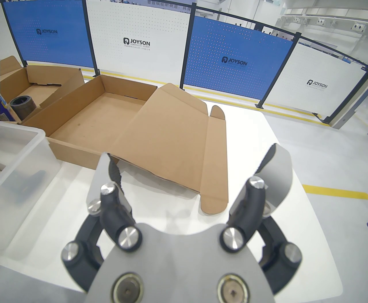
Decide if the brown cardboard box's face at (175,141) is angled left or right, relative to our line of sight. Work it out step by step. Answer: Normal (right, down, forward): (0.43, -0.56, -0.70)
Result: Right.
